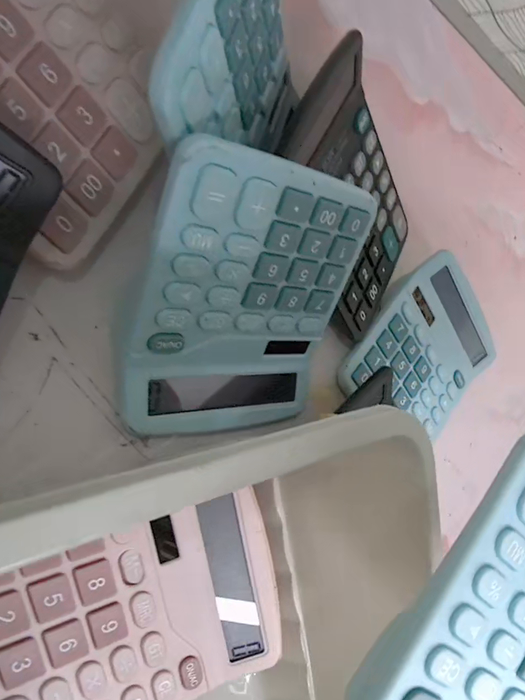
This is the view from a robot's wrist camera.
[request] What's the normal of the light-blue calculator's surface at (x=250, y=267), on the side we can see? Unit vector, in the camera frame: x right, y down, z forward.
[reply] (0.54, 0.60, -0.59)
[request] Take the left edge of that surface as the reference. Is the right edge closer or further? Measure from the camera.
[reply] Further.
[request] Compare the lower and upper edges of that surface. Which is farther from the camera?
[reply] Lower.
